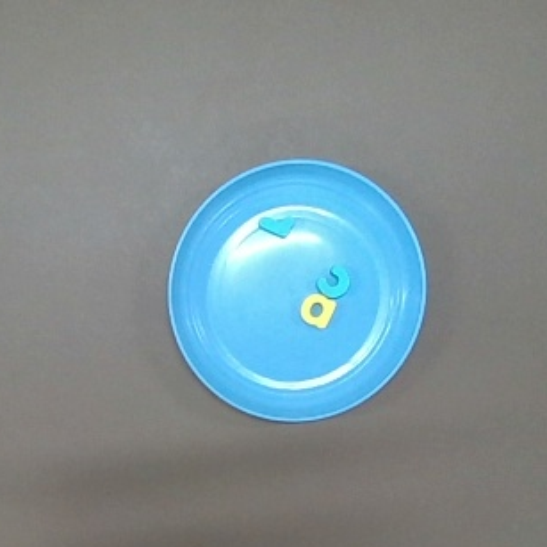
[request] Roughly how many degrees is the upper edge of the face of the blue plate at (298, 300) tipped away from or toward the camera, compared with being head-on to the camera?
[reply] 0 degrees
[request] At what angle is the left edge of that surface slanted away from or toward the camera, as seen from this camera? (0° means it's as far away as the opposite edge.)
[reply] Toward by 7 degrees
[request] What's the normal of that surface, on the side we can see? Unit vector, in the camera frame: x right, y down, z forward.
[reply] (0.09, -0.04, -1.00)
